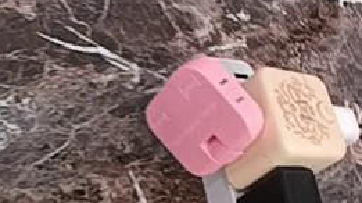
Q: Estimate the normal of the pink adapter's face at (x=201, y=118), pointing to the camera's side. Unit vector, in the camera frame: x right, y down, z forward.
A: x=-0.57, y=0.42, z=-0.71
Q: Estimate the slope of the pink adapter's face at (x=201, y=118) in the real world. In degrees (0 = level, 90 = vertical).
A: 85°
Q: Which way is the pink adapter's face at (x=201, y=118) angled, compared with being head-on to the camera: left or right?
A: left
